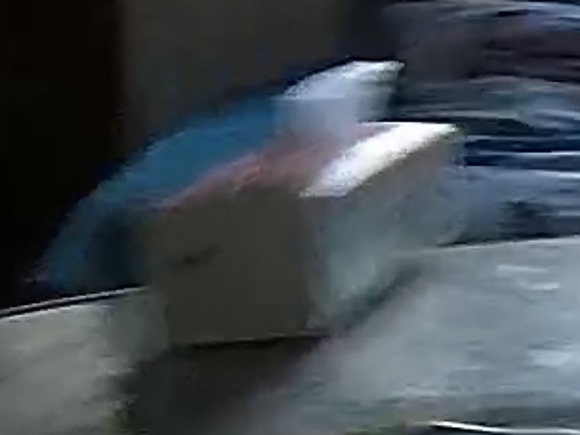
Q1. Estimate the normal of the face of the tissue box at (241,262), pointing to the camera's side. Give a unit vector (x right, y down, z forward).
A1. x=-0.45, y=0.16, z=-0.88

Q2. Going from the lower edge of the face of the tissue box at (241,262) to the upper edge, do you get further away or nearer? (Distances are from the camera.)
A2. nearer

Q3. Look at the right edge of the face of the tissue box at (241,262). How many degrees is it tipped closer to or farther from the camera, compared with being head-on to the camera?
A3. 29° closer

